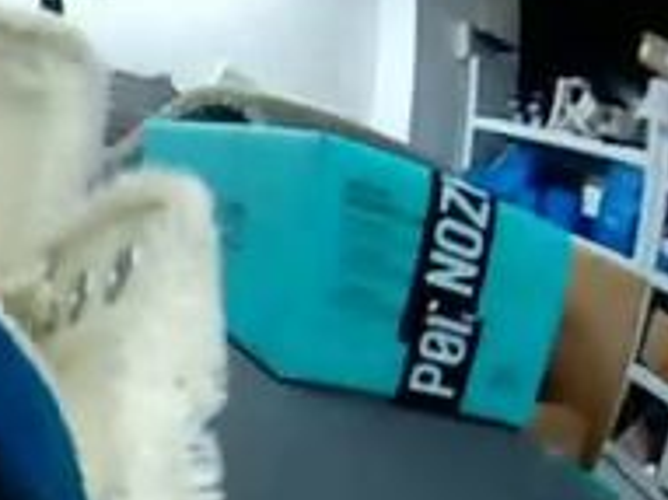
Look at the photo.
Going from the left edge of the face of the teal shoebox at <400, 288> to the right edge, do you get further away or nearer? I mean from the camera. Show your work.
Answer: Normal (right, down, forward): x=0.47, y=0.20, z=-0.86
Result: further away
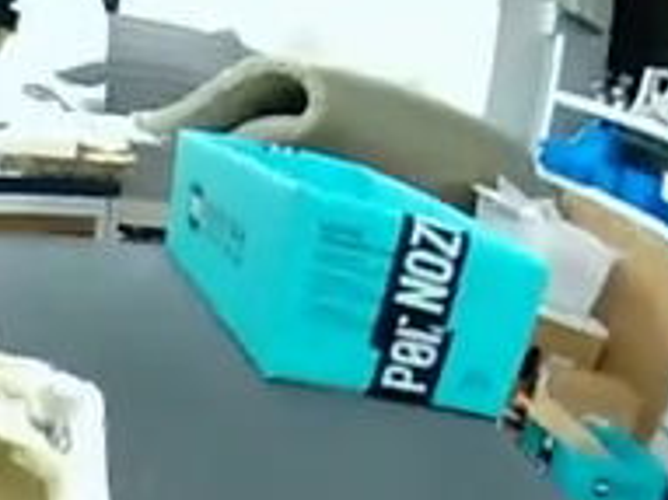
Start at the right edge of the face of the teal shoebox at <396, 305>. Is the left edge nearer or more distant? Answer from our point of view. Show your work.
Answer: Normal (right, down, forward): x=0.37, y=0.27, z=-0.89
Result: nearer
